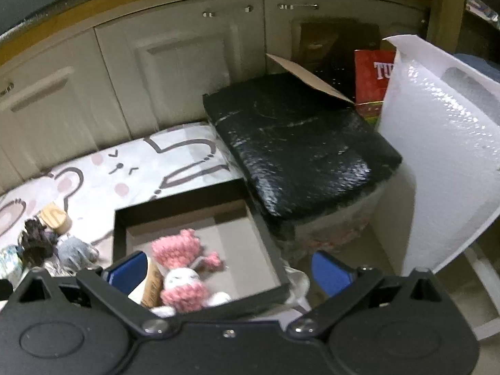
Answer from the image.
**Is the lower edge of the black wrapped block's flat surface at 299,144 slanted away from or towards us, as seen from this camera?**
towards

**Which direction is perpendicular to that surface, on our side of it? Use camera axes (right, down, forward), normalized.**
[-0.11, -0.60, -0.79]

